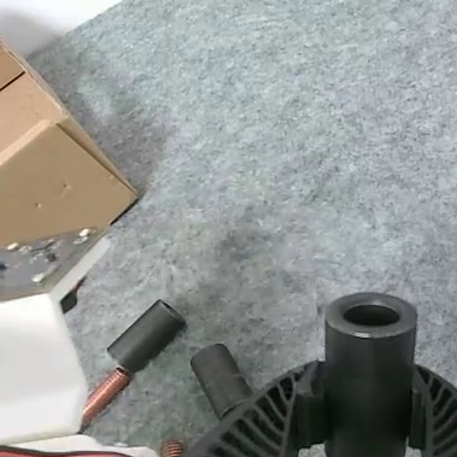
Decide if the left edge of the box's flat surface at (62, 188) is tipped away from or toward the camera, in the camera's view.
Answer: Toward the camera
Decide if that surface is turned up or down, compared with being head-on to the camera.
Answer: Down
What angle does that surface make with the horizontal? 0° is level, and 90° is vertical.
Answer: 88 degrees
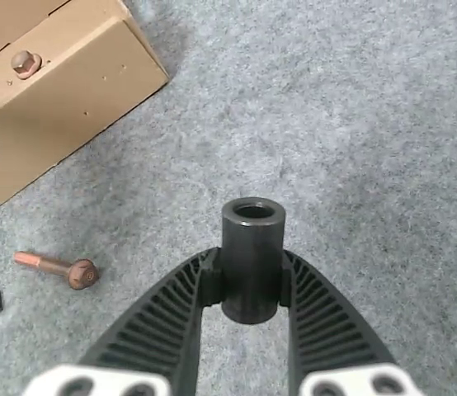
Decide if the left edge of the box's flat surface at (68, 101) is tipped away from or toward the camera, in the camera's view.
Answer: Toward the camera
